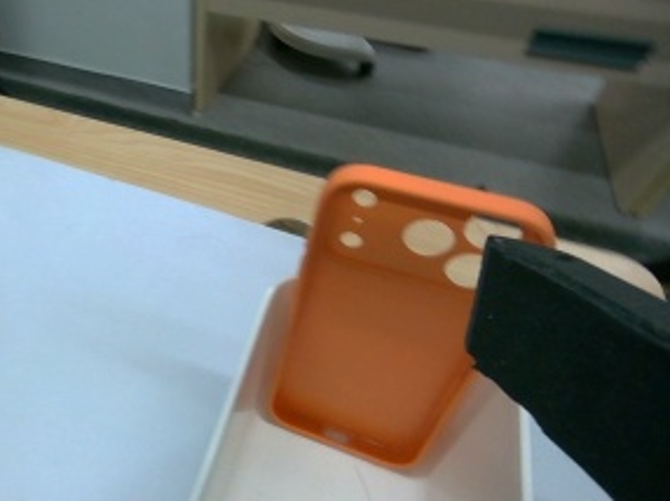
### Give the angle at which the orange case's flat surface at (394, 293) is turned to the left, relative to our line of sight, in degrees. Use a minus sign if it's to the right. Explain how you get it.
Normal (right, down, forward): (-0.12, 0.66, -0.74)
Result: 4

